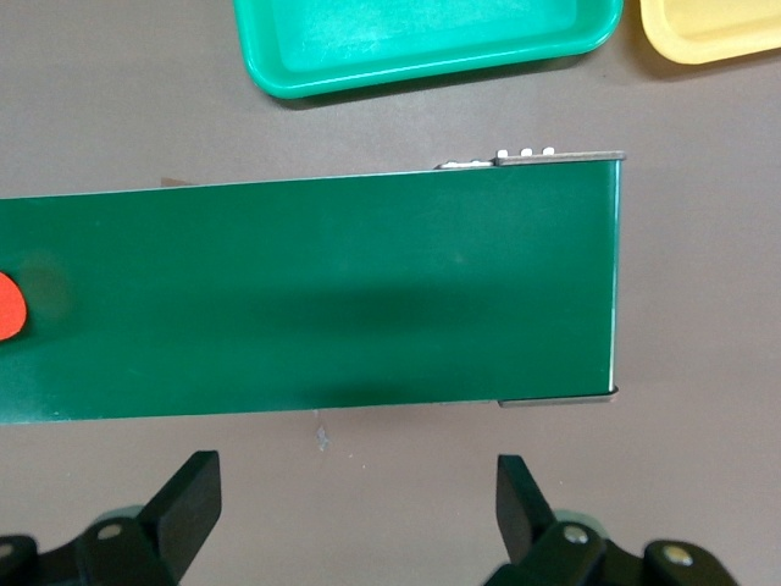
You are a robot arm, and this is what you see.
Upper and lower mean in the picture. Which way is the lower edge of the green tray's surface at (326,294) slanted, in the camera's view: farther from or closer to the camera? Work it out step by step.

Normal (right, down, forward): (-0.01, 0.18, -0.98)
Result: farther

